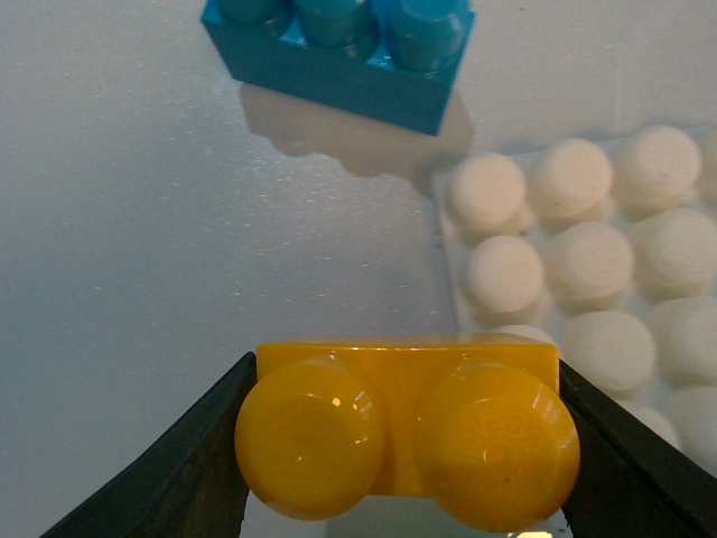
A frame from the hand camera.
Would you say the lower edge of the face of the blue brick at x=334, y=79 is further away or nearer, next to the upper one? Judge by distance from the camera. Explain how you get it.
Normal (right, down, forward): x=-0.32, y=0.94, z=-0.15
Result: further away
